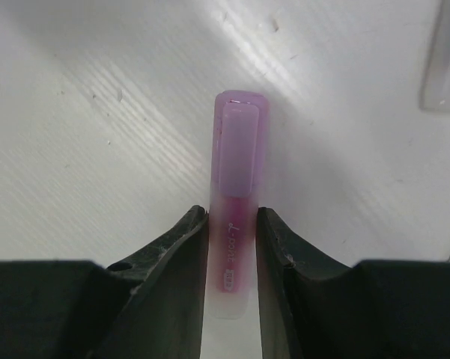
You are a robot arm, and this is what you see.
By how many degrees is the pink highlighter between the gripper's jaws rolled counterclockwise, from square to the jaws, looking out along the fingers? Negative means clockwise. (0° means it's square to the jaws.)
-5
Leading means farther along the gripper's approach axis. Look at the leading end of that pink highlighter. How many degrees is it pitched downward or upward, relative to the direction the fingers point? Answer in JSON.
{"direction": "up", "degrees": 60}
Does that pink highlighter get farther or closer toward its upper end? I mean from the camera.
Closer.
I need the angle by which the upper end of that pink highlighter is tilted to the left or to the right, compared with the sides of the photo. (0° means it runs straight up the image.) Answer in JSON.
{"direction": "right", "degrees": 5}
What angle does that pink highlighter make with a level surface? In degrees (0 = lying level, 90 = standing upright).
5°.
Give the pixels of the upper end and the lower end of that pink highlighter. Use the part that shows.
(245, 91) and (224, 317)
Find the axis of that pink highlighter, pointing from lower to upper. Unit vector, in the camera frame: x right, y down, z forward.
(0.07, -0.94, -0.34)
